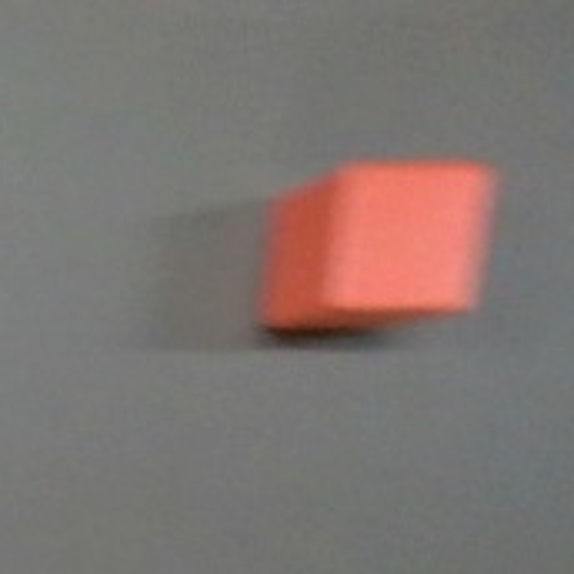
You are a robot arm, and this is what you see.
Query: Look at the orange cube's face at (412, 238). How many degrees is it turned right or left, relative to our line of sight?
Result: right by 32°
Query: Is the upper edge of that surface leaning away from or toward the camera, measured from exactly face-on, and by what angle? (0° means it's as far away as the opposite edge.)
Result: away from the camera by 6°
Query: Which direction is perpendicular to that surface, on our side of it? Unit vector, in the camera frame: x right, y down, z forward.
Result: x=0.48, y=-0.08, z=-0.88
